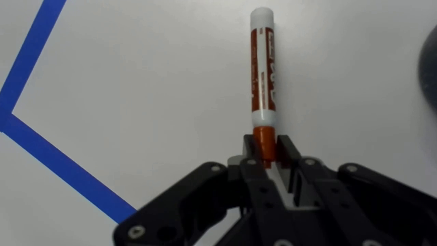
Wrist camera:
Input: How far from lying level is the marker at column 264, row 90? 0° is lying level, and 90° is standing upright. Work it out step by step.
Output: Ends: lower column 266, row 168; upper column 262, row 7
Axis, upper to lower (right, down, forward): x=-0.01, y=0.98, z=-0.20
Up: x=-0.22, y=0.04, z=-0.98
Result: 13°.
